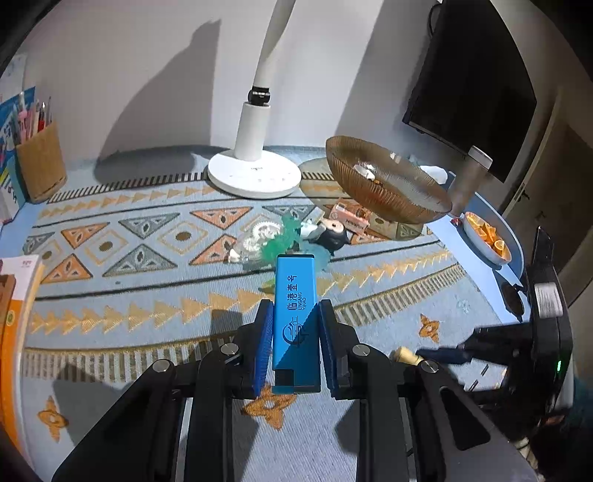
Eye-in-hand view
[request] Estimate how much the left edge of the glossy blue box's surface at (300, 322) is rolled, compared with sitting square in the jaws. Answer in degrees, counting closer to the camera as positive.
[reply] 2
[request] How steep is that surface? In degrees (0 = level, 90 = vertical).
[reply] 12°.
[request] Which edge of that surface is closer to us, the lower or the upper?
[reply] The lower edge.
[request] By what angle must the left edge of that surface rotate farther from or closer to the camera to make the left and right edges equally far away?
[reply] Turn it farther from the camera by 5°.
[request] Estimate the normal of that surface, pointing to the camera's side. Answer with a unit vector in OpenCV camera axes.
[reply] (0.06, -0.66, -0.75)
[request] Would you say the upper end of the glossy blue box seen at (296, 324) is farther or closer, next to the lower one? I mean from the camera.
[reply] Farther.
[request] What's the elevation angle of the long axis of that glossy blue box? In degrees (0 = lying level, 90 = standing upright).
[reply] 7°.
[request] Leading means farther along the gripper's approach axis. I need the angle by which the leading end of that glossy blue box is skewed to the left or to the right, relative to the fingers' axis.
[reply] To the right by 1°.
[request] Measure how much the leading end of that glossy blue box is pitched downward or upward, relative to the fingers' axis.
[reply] Upward by 36°.
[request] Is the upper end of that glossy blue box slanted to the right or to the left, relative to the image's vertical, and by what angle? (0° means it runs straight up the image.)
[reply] 0°.
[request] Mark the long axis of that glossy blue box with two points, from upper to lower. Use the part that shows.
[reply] (296, 254) and (296, 393)
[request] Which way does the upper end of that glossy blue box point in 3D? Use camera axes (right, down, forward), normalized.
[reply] (0.00, -0.77, 0.64)
